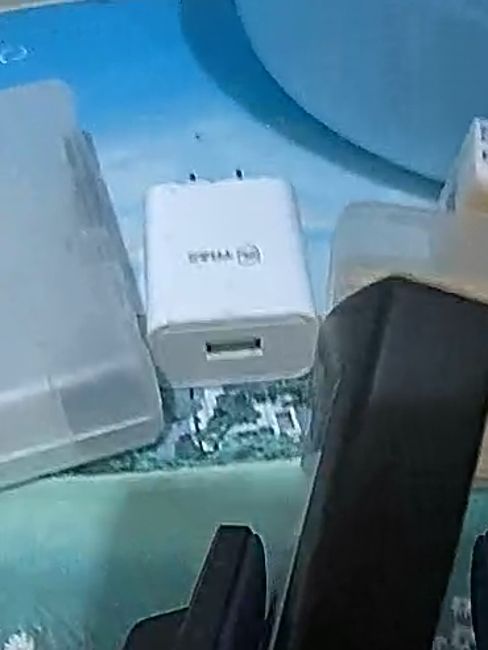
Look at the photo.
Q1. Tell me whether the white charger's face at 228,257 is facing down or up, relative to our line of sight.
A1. up

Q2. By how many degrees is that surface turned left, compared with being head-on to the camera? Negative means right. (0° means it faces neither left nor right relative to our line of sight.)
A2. 3

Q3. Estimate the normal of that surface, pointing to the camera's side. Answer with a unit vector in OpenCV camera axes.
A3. (-0.02, -0.60, -0.80)

